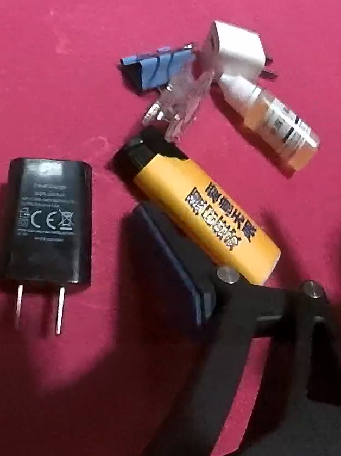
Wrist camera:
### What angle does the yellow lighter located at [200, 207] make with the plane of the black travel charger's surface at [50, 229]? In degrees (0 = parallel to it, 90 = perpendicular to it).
2°

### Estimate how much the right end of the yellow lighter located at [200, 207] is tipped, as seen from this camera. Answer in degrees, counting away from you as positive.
4

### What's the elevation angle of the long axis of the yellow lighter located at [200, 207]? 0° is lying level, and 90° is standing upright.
1°

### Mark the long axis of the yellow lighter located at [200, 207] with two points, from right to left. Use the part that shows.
[271, 274] and [126, 141]

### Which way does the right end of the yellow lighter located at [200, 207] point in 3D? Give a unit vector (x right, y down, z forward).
[0.74, 0.67, 0.04]

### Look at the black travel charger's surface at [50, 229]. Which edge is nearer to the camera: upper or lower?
the lower edge

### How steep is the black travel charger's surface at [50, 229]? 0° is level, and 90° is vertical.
1°

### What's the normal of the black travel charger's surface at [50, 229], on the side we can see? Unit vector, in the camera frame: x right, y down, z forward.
[0.38, -0.29, -0.88]

